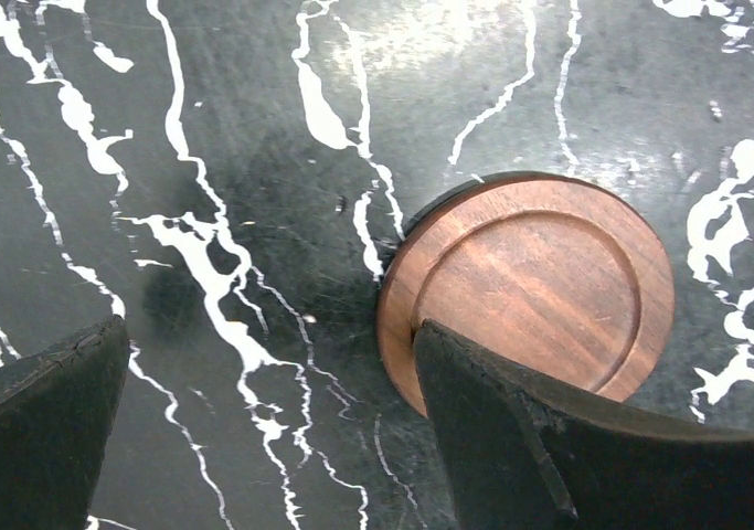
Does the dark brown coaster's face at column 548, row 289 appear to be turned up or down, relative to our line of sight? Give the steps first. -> Normal (right, down, forward): x=0.01, y=0.25, z=-0.97
Result: down
